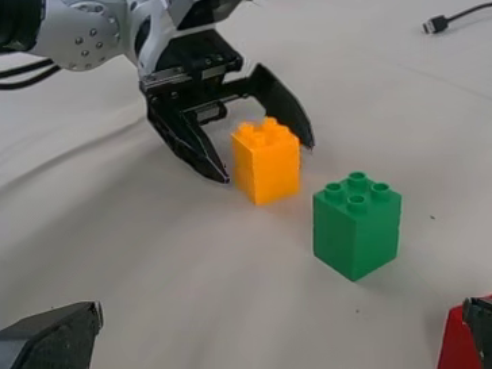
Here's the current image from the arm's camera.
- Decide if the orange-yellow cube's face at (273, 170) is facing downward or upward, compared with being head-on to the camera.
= downward
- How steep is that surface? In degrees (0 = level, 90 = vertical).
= 87 degrees
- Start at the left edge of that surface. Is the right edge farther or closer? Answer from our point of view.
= farther
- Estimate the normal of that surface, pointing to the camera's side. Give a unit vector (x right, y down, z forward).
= x=0.40, y=0.46, z=-0.80
